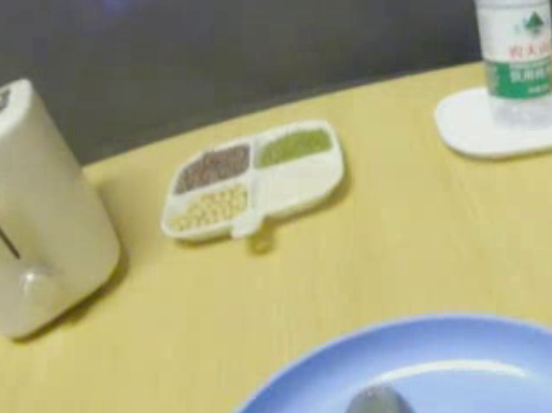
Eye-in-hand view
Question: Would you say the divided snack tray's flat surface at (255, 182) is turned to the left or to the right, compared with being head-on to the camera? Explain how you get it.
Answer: Normal (right, down, forward): x=-0.29, y=-0.80, z=-0.52
Result: left

